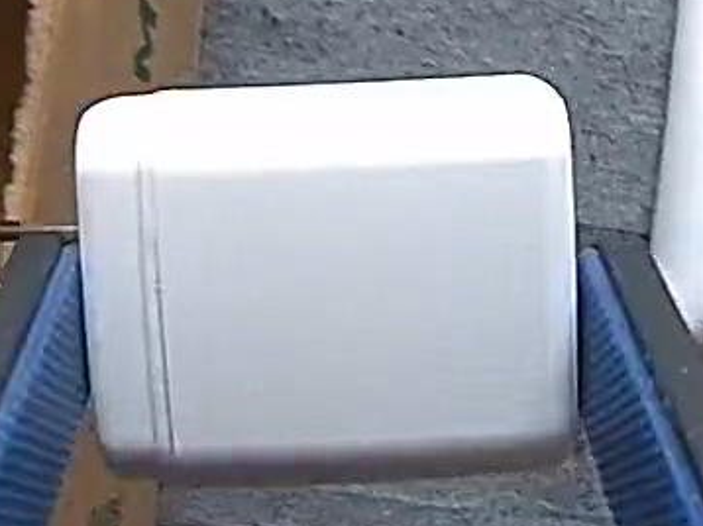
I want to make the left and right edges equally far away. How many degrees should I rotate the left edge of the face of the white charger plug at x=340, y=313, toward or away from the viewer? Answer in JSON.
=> {"turn": "toward", "degrees": 1}
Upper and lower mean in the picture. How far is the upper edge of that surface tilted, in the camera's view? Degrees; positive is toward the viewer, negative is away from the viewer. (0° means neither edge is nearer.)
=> 8
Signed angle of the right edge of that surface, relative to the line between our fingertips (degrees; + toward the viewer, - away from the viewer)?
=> 1
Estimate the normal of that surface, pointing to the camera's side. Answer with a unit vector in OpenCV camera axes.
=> x=-0.01, y=0.10, z=-1.00
